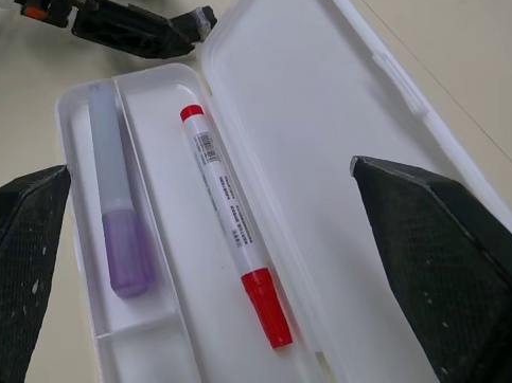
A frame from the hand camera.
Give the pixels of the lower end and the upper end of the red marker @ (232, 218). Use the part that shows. (282, 346) and (188, 106)
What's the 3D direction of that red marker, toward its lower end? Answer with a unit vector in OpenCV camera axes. (0.36, 0.85, -0.37)
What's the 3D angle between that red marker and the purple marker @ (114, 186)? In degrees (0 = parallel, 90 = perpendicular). 4 deg
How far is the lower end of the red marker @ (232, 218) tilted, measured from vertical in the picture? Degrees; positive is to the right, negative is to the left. 21
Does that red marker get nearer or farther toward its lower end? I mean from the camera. nearer
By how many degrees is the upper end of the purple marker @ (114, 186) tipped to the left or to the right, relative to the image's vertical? left by 10 deg
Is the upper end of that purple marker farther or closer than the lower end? farther
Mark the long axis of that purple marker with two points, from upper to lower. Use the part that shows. (95, 82) and (134, 295)
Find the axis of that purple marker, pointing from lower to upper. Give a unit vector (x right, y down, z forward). (-0.34, -0.83, 0.44)
